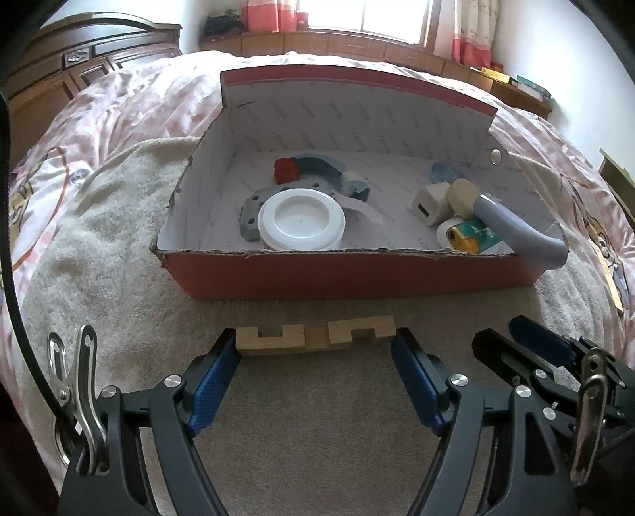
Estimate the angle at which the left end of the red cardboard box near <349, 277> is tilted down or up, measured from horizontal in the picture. 1 degree down
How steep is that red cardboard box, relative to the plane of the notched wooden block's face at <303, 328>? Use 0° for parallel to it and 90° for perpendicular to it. 1 degree
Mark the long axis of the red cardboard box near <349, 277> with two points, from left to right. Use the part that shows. <152, 277> and <543, 271>
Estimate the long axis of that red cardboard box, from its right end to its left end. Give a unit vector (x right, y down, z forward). [-1.00, 0.00, -0.06]
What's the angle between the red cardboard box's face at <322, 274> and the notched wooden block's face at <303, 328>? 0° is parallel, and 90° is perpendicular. 85 degrees
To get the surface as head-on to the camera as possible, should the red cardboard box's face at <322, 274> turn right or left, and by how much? Turn it 5 degrees left
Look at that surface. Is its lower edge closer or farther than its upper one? Farther
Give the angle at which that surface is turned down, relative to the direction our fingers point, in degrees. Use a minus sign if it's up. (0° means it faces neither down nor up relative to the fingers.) 44
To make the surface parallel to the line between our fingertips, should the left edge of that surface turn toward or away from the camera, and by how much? Turn it 2 degrees away from the camera
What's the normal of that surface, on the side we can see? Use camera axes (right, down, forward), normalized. [0.03, 0.84, -0.55]
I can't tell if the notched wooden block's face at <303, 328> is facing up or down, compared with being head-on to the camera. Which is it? Up
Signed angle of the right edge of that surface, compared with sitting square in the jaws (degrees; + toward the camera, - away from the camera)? -1
